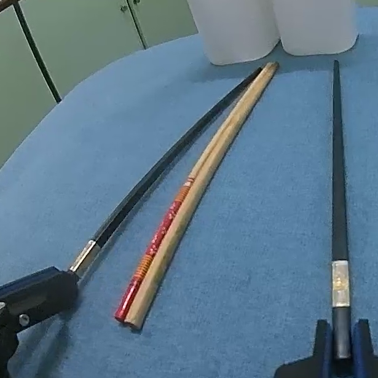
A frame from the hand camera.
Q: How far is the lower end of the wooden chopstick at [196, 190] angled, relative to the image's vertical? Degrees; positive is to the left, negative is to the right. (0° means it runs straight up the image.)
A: 28
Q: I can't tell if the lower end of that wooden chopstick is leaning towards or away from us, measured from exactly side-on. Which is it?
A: towards
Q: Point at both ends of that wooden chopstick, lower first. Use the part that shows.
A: [133, 327] and [274, 61]
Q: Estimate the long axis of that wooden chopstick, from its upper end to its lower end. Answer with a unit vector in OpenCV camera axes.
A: x=-0.39, y=0.69, z=-0.61
